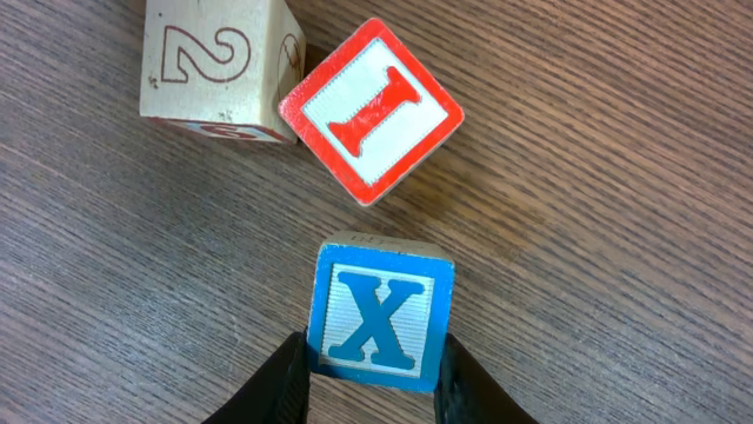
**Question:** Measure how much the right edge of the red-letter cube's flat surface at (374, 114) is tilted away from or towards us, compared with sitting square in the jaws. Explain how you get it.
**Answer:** Normal (right, down, forward): (-0.05, 0.05, -1.00)
Line between the fingertips: (1.00, 0.01, 0.00)
Result: Towards us by 3°.

